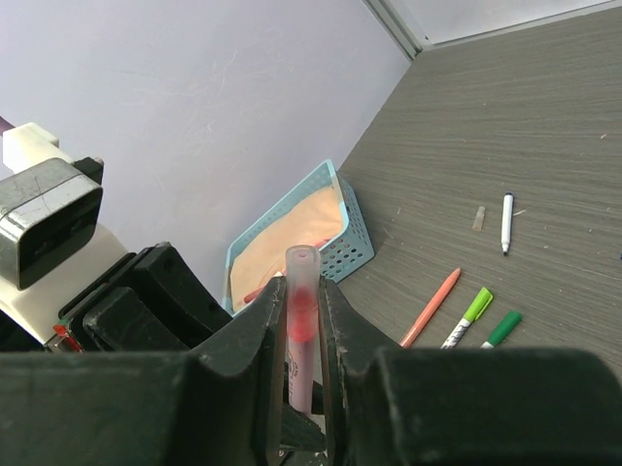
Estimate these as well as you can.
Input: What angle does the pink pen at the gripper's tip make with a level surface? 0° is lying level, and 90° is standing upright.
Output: 42 degrees
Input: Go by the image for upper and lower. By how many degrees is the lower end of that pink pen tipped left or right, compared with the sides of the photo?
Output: 1 degree left
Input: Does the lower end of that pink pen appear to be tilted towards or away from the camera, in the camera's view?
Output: away from the camera
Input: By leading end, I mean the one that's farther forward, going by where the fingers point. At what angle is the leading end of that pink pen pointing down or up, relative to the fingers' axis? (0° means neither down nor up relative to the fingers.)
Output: 68 degrees up
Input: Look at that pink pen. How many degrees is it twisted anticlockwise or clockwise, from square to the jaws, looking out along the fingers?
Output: 2 degrees clockwise
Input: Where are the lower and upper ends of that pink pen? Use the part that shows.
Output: (299, 414) and (303, 245)
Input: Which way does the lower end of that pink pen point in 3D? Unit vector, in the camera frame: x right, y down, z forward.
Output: [-0.03, 0.89, 0.46]
